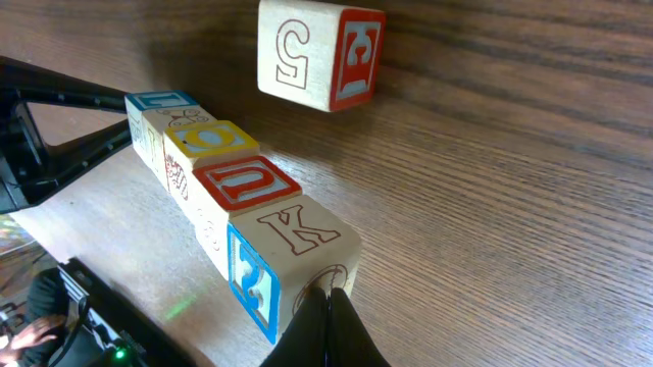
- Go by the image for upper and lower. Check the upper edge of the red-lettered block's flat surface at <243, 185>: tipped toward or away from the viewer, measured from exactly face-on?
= Away
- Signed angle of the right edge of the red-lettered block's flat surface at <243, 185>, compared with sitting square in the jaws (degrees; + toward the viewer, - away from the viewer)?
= -7
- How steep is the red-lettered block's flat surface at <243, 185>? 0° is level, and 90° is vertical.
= 89°
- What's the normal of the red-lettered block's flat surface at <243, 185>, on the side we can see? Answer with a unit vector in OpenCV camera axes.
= x=0.13, y=-0.84, z=-0.52
